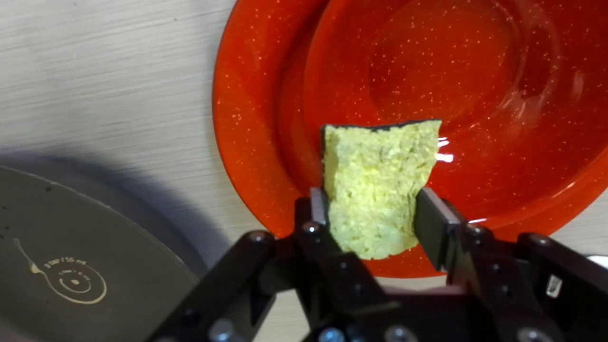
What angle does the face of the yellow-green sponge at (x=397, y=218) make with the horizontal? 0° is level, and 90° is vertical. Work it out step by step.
Normal (right, down, forward): x=0.10, y=0.32, z=-0.94
Up: x=-0.07, y=0.48, z=-0.87
Result: 14°
